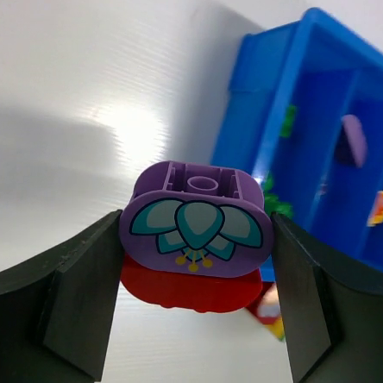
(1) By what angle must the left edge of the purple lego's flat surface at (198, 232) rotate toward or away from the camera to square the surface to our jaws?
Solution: turn it toward the camera by 1°
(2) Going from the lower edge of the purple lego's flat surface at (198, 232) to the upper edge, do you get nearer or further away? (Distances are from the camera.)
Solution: nearer
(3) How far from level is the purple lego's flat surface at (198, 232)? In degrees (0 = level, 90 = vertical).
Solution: 31°
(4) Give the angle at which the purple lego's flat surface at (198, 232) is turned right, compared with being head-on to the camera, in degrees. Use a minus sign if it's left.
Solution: -3
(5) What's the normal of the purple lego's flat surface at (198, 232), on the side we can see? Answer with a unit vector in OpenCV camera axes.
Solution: [-0.06, 0.42, -0.91]
